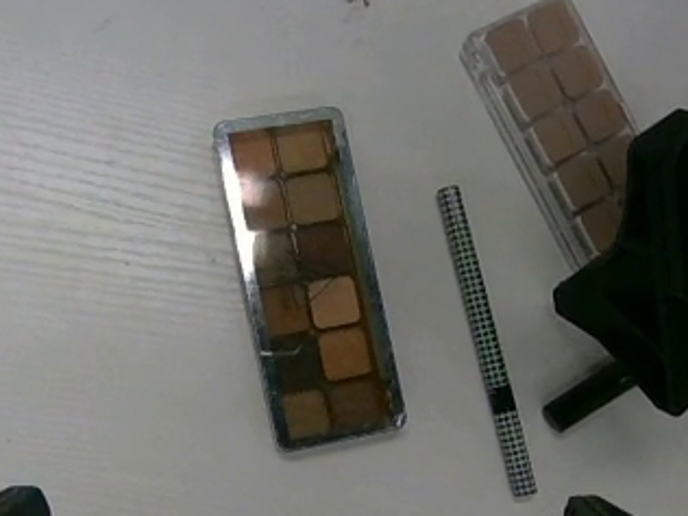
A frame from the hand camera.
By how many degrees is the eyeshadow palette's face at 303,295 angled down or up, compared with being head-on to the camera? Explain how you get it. Normal (right, down, forward): x=0.19, y=-0.23, z=-0.95
Result: up by 11°
